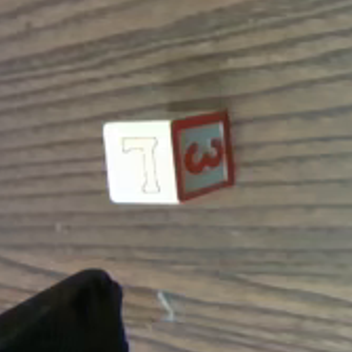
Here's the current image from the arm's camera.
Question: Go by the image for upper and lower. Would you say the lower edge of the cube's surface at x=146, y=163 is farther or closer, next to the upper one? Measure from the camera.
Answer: farther

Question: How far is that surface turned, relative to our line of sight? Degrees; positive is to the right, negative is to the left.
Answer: -45

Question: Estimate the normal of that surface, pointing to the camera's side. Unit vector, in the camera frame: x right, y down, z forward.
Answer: x=-0.66, y=0.22, z=-0.72

